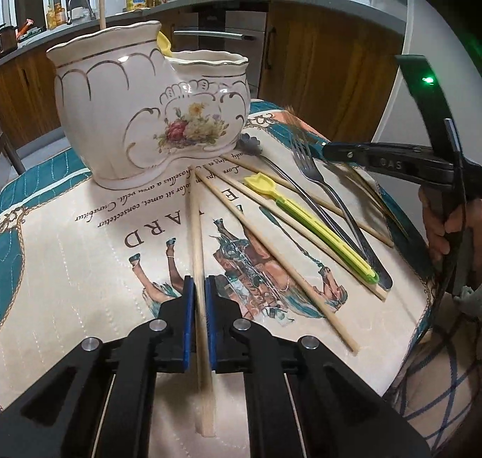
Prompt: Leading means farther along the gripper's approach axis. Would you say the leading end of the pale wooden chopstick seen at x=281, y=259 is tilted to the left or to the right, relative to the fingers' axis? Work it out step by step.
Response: Ends: upper x=194, y=171; lower x=358, y=351
Axis, lower to upper (right, down, forward): x=-0.64, y=-0.67, z=0.38
Fingers: x=-0.20, y=-0.26, z=0.95
Result: Left.

